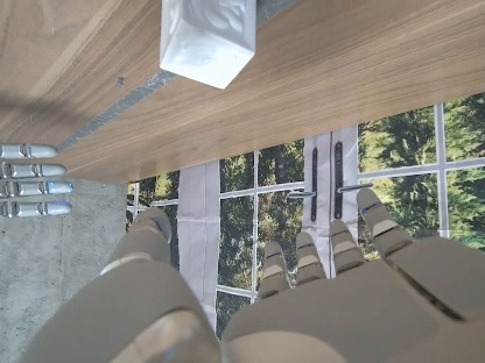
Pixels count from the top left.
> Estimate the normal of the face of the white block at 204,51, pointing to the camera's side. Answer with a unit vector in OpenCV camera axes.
[0.06, 0.94, -0.34]
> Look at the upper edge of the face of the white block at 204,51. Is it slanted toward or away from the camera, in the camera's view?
toward the camera
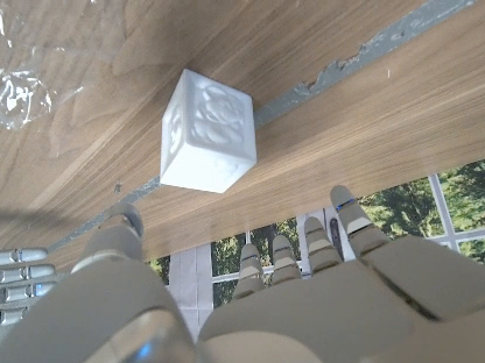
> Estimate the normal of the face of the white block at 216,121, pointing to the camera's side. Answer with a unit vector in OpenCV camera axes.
[0.51, -0.36, -0.78]
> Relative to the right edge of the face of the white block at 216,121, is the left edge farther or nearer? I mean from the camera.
nearer
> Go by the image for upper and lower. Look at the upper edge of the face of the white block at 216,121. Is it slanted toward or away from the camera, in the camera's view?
away from the camera
